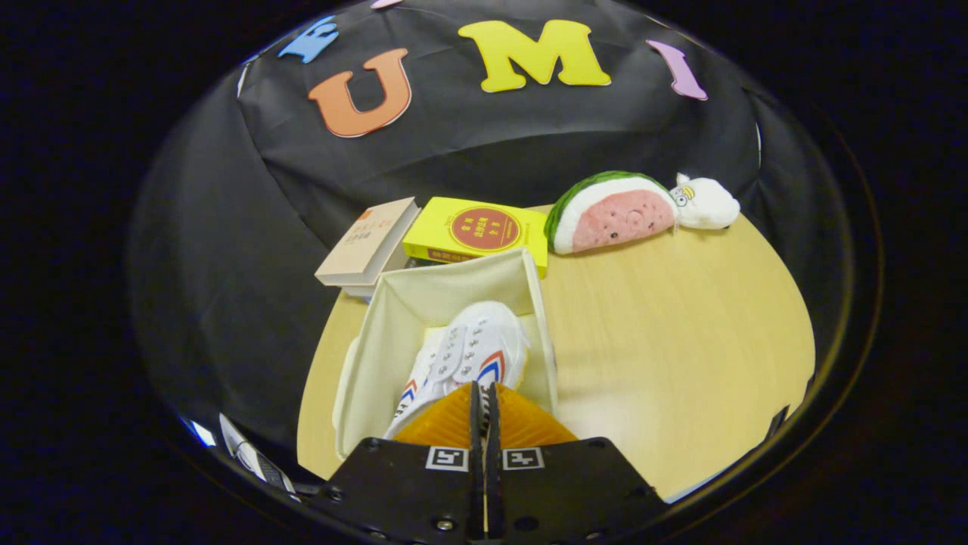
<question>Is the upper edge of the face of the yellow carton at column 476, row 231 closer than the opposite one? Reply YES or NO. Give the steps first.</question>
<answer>Normal (right, down, forward): x=0.06, y=-0.62, z=-0.79
Result: NO</answer>
